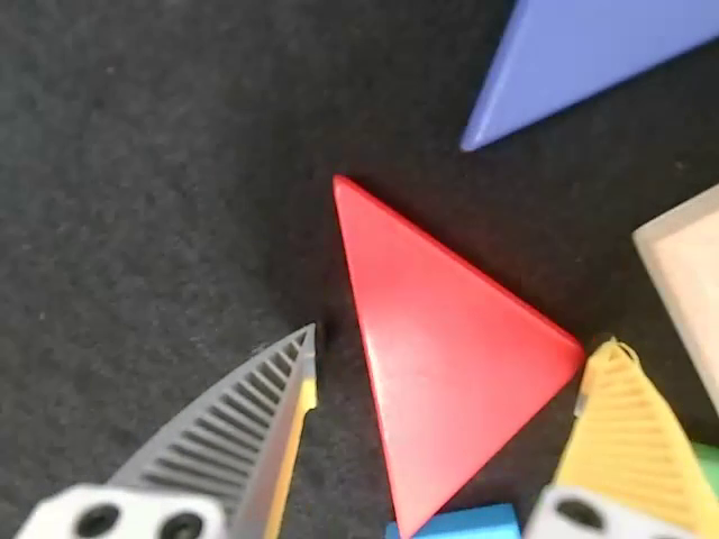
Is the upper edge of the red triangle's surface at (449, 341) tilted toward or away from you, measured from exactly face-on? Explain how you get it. Normal (right, down, forward): (0.05, 0.30, -0.95)
Result: toward me
